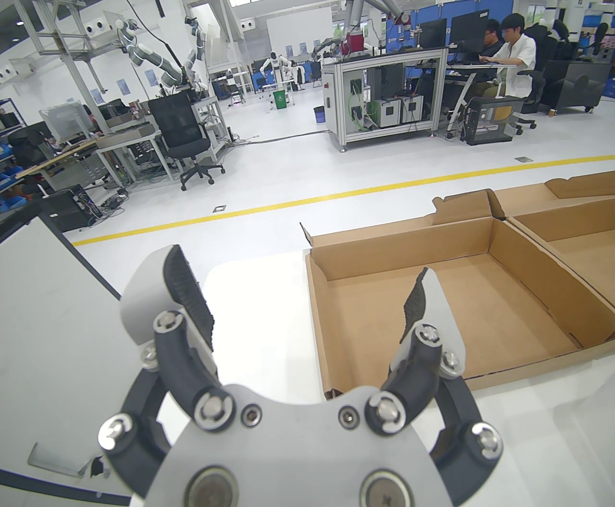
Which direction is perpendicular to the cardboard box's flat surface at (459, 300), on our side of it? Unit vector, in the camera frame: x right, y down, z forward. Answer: x=-0.15, y=-0.77, z=-0.62
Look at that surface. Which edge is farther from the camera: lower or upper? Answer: The upper edge
